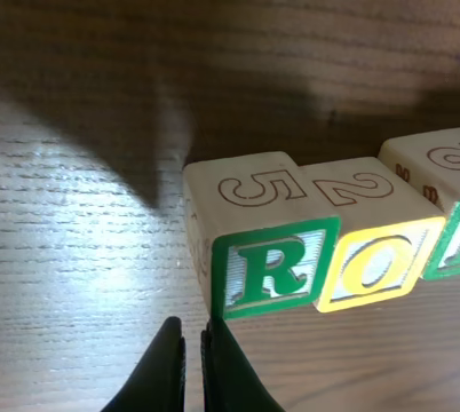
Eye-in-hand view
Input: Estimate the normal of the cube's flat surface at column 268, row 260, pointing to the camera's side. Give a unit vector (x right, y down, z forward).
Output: [0.27, 0.52, -0.81]
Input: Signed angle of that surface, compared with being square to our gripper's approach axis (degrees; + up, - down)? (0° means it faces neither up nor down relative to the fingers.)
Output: -5
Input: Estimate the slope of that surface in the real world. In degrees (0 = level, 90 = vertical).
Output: 6 deg
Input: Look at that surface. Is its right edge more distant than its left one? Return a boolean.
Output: true
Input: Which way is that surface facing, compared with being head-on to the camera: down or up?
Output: down
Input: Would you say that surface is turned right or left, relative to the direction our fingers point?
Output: right
